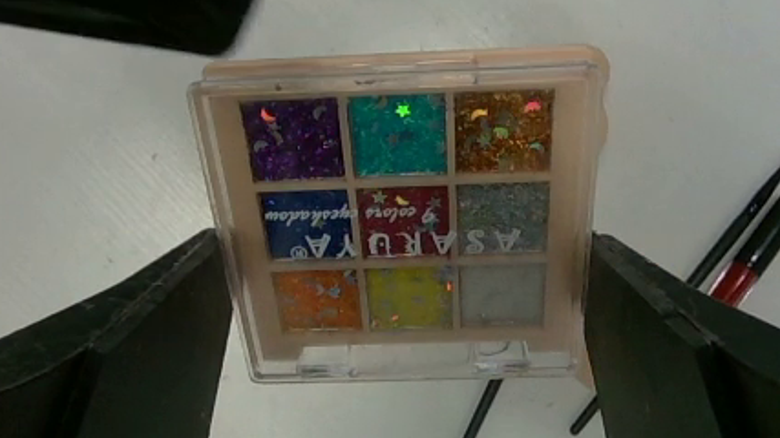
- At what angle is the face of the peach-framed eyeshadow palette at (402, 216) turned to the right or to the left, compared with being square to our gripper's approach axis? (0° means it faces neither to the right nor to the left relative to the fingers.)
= Left by 2°
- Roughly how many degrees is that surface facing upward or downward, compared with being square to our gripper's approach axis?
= Up by 24°
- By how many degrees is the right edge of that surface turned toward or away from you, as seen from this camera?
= Toward by 4°
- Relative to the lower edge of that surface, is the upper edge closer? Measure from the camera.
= Yes
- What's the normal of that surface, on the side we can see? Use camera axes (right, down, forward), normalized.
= [-0.07, 0.52, -0.85]
